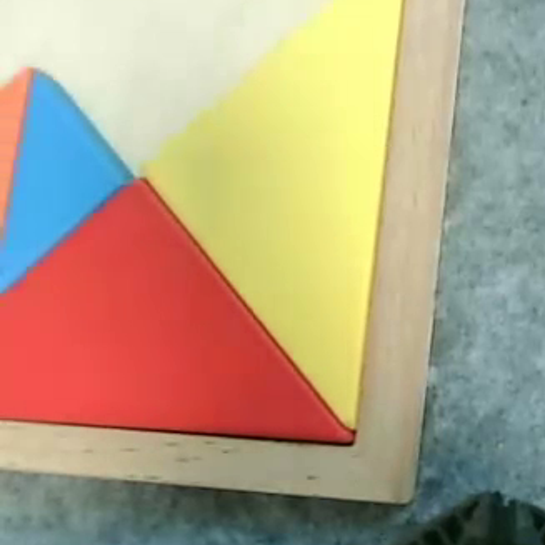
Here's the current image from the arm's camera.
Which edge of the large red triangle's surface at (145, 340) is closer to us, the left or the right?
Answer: the right edge
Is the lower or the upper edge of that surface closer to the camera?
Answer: the lower edge
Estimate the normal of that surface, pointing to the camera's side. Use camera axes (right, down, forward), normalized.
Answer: [-0.43, -0.26, -0.86]
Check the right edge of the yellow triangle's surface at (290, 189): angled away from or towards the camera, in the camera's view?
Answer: towards the camera
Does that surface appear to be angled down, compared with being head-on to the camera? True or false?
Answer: false
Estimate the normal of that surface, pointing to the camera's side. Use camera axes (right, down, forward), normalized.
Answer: [-0.40, -0.27, -0.87]
